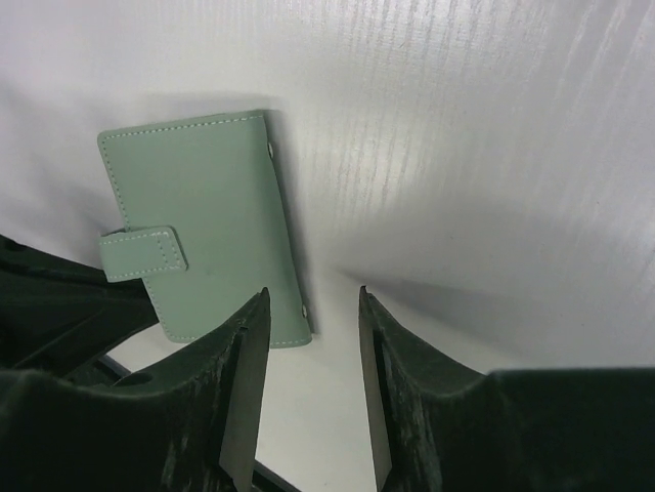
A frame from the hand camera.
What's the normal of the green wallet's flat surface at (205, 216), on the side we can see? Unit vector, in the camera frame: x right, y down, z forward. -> x=-0.20, y=0.37, z=-0.91
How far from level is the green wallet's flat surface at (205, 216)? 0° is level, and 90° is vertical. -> 19°
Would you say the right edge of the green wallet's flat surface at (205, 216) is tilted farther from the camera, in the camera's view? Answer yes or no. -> no
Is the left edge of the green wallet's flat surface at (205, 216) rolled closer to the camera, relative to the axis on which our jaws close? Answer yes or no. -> no
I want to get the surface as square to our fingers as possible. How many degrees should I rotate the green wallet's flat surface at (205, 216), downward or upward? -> turn it 27° downward
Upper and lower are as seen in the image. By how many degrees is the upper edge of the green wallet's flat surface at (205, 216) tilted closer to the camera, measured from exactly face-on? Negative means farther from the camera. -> 20
